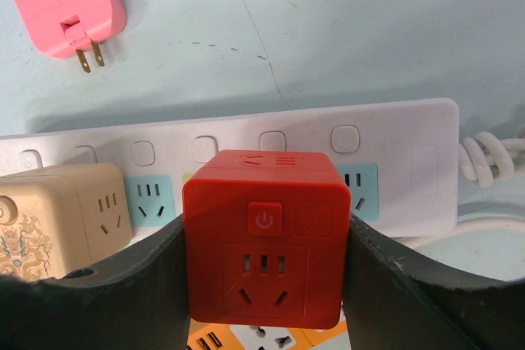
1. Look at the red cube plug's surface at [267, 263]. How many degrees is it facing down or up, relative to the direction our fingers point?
41 degrees up
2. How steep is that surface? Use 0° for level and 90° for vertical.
6 degrees
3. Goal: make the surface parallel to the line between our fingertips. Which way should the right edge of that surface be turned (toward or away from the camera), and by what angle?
turn it 3 degrees away from the camera
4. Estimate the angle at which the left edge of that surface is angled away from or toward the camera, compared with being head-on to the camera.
3 degrees away
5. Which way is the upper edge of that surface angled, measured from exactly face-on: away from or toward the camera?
toward
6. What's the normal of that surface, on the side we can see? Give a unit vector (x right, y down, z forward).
(-0.06, 0.17, -0.98)
